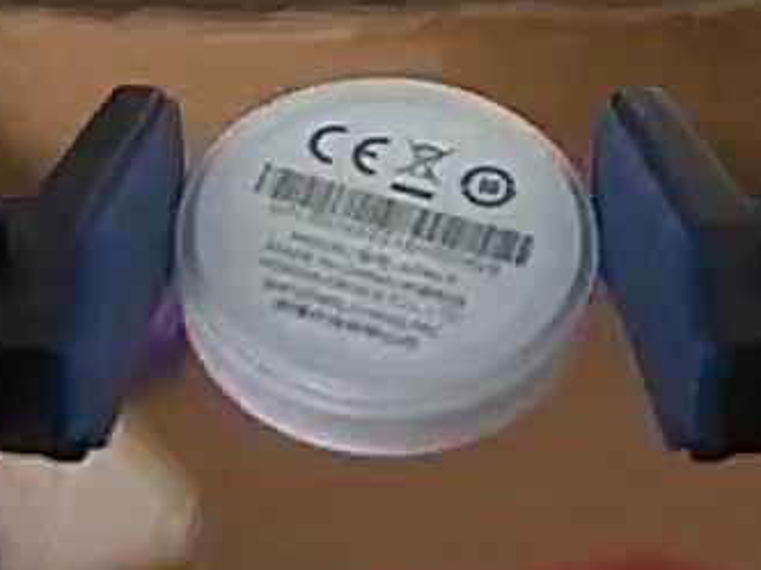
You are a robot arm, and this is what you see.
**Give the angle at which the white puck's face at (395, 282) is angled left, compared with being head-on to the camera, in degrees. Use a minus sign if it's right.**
-2

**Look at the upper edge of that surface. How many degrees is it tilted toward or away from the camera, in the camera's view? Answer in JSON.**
{"direction": "away", "degrees": 27}

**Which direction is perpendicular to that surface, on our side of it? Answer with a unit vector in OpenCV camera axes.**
(0.02, -0.46, -0.89)

